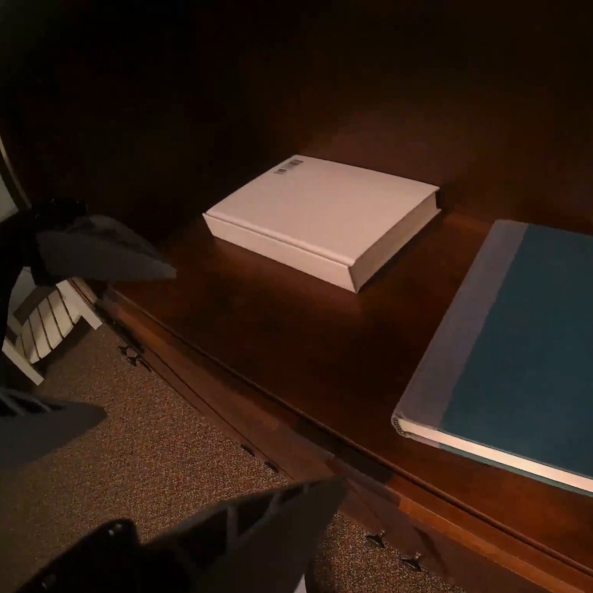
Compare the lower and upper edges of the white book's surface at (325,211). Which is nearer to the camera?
lower
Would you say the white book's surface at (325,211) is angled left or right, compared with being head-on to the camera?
left
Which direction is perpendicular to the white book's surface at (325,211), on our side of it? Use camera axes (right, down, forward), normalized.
x=-0.33, y=-0.71, z=-0.62
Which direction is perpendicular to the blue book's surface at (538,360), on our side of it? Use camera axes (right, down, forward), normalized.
x=-0.35, y=-0.71, z=-0.61
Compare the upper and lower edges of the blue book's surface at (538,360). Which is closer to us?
lower
